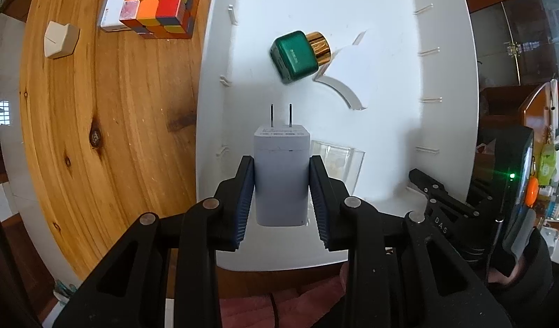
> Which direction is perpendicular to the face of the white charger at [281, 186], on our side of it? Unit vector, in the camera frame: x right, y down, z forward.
[-0.03, 0.32, -0.95]
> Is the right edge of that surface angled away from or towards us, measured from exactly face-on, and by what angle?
2° towards
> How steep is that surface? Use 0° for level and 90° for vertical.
11°
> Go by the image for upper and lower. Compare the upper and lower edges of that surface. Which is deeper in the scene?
lower
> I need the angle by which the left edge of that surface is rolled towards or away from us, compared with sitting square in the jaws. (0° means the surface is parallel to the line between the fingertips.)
2° away
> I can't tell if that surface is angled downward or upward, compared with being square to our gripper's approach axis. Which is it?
up
